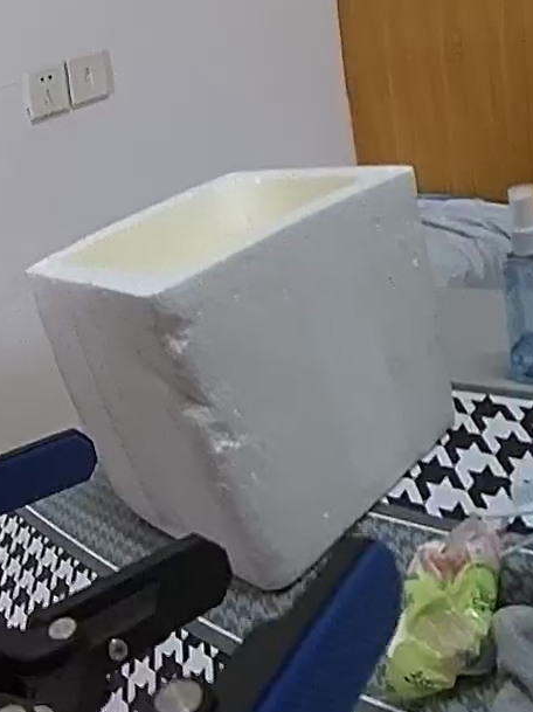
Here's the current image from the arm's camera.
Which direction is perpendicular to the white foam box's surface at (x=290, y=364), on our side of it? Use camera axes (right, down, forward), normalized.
(0.62, 0.13, -0.78)

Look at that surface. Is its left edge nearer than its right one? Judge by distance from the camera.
Yes

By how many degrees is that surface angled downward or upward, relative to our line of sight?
10° down

